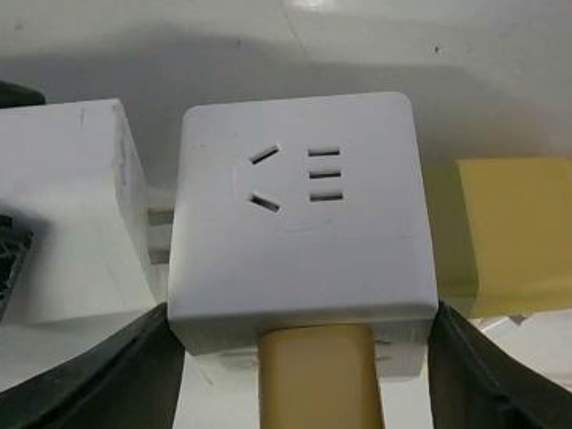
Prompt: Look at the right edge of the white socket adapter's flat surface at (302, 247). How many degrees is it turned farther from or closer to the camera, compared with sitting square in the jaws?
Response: closer by 2°

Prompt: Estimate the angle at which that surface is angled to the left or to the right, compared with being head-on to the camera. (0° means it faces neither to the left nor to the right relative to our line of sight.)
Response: left by 5°

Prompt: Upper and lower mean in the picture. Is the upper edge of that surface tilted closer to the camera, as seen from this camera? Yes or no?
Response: no

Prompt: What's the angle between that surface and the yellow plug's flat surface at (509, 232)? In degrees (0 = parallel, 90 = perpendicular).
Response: 7°

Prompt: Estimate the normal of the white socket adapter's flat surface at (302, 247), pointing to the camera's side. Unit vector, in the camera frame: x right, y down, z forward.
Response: x=-0.10, y=-0.54, z=-0.84

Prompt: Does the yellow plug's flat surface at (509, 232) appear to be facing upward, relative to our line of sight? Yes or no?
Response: yes

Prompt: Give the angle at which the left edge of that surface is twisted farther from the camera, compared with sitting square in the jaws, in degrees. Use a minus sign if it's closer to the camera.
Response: -3

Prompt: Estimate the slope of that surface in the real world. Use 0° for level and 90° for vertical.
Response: 66°

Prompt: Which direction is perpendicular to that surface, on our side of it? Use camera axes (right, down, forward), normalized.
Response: x=-0.02, y=-0.46, z=-0.89

